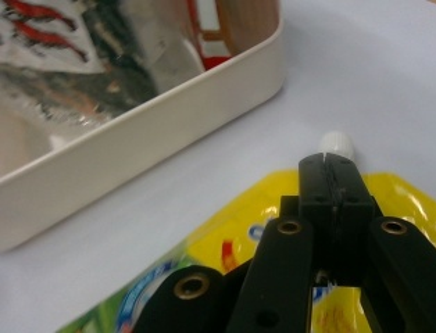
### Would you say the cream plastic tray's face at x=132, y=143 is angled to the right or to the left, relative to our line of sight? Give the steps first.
Normal (right, down, forward): x=0.49, y=0.71, z=-0.51
Result: right

